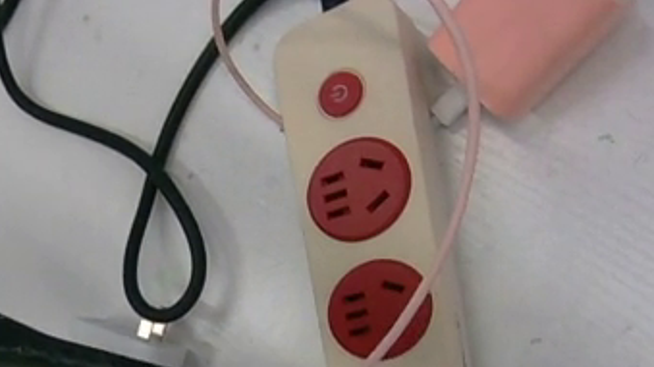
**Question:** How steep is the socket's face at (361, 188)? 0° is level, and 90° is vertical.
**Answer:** 1°.

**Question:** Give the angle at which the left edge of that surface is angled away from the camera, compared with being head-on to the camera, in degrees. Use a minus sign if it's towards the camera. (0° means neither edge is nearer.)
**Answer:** 16

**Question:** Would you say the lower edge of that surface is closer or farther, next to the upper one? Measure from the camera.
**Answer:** Closer.

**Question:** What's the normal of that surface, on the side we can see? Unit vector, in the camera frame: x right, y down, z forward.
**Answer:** (-0.30, -0.16, -0.94)

